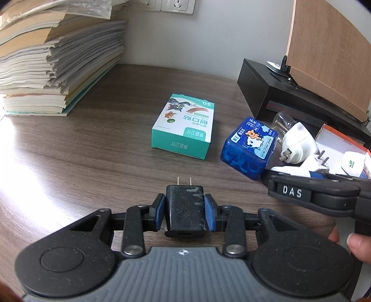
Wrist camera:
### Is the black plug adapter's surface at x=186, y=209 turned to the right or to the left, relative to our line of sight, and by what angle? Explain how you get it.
Normal (right, down, forward): x=0.06, y=-0.70, z=-0.71
Result: Right by 4 degrees.

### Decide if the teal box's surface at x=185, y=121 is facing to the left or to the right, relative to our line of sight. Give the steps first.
Normal (right, down, forward): x=0.16, y=-0.69, z=-0.70
Result: Right.

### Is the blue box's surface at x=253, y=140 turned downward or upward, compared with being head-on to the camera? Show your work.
Normal (right, down, forward): x=0.15, y=-0.70, z=-0.70
Result: Up.

